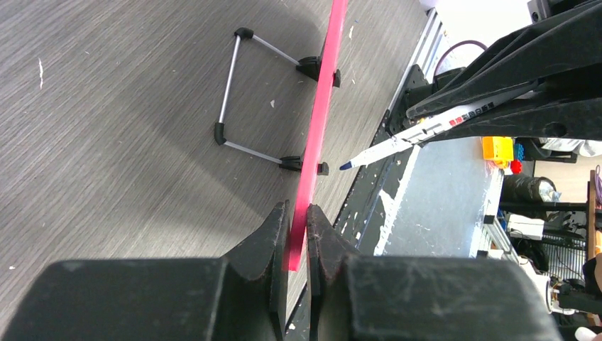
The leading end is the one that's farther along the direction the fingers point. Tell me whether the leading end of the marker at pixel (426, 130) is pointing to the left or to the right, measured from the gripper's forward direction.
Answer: To the right
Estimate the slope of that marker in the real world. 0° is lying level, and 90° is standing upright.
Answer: 37°
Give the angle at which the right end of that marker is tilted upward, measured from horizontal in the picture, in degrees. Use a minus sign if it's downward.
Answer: 24
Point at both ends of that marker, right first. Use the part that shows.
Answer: (537, 81) and (339, 169)
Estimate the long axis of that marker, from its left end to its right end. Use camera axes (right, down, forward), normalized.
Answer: (0.91, -0.40, 0.02)
